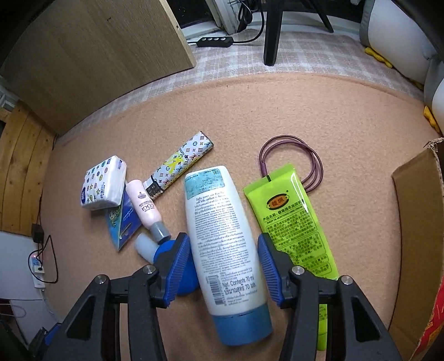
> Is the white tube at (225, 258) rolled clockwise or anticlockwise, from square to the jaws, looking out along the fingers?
anticlockwise
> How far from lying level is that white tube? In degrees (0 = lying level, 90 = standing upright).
3°
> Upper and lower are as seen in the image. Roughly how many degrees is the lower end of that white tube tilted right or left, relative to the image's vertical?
13° right
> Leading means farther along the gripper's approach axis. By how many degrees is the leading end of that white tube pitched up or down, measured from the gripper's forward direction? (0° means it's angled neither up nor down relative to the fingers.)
55° up
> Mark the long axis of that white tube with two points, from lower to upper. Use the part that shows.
(247, 344) and (205, 168)
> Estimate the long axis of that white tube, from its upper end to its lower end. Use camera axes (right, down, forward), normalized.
x=0.22, y=0.89, z=-0.41
